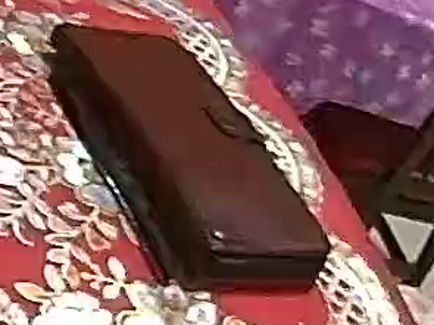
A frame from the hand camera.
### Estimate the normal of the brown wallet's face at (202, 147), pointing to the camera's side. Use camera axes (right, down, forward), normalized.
x=0.42, y=-0.77, z=-0.48

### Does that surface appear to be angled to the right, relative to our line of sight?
yes

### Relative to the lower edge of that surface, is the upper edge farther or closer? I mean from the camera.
farther

